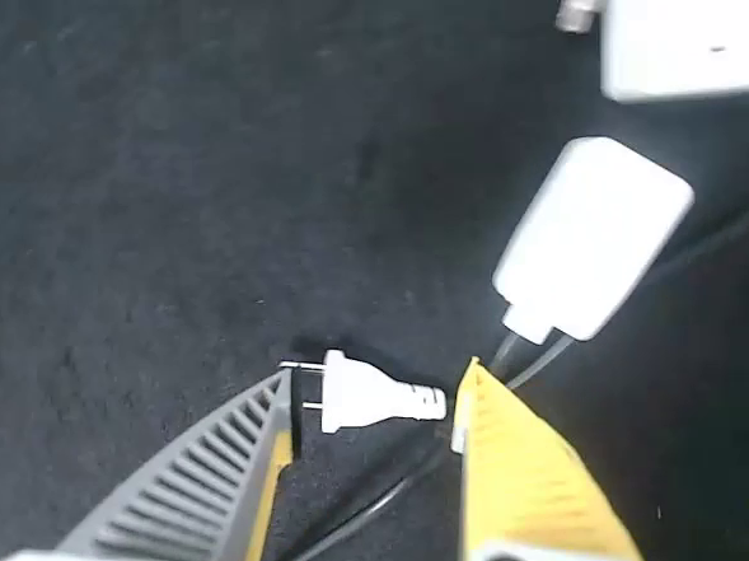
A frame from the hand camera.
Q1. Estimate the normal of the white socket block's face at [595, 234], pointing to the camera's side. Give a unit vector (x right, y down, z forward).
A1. x=-0.10, y=0.16, z=-0.98

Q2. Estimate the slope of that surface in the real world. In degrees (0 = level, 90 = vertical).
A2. 7°.

